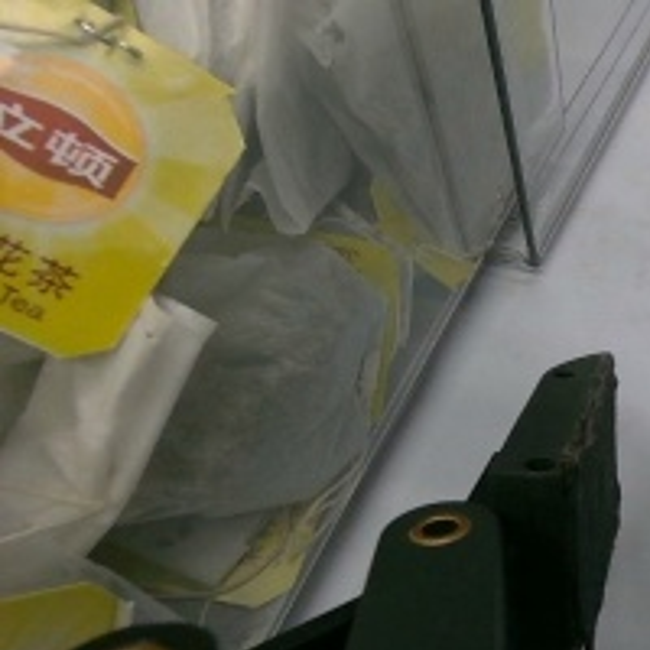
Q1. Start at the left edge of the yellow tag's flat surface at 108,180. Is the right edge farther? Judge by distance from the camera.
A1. No.

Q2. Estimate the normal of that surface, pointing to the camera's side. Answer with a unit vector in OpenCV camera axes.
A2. x=-0.11, y=0.00, z=-0.99

